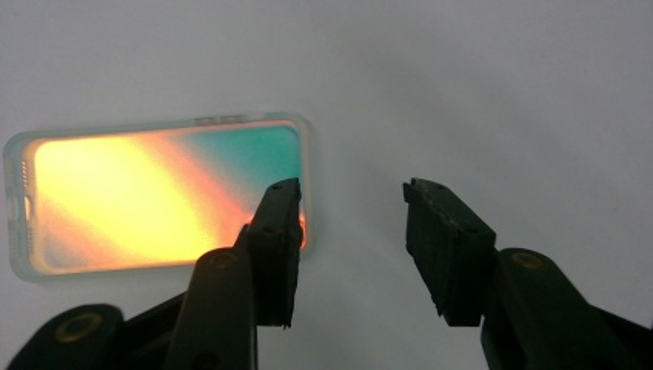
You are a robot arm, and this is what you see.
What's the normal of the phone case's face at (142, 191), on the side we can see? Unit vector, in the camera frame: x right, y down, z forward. (0.01, -0.03, -1.00)
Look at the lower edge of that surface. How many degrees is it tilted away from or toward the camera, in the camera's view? 1° toward the camera
